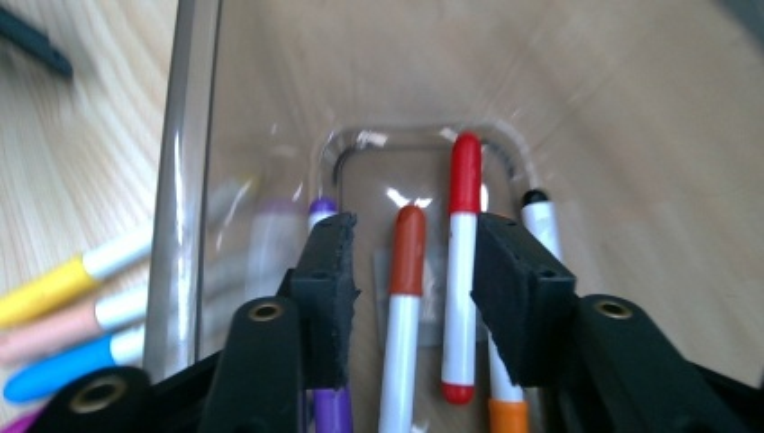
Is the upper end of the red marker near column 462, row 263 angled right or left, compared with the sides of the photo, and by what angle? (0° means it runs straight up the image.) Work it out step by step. Ends: upper column 465, row 132; lower column 457, row 403
Result: Right by 2°
